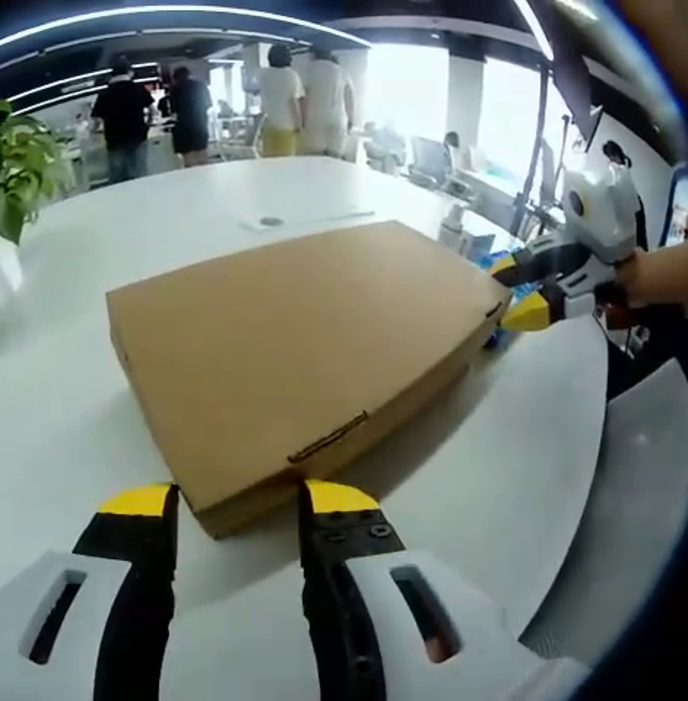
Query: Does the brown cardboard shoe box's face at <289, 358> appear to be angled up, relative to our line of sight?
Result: yep
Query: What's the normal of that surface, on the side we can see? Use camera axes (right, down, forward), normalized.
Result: x=0.22, y=-0.69, z=-0.69
